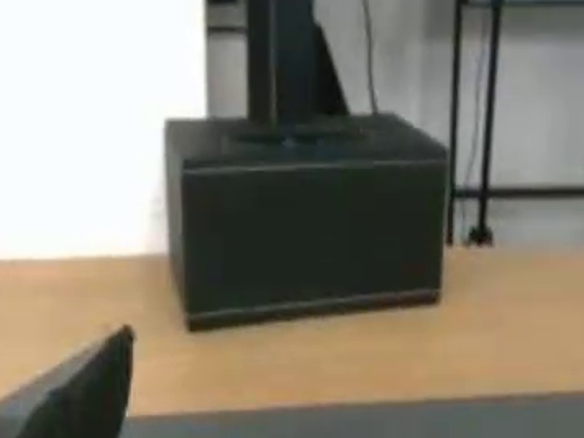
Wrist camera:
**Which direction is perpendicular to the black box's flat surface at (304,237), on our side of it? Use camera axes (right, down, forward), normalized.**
(0.22, 0.29, -0.93)

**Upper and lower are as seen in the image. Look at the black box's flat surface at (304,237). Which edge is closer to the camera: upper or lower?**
The upper edge.

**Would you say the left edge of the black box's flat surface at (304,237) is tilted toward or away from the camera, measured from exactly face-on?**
Toward the camera.

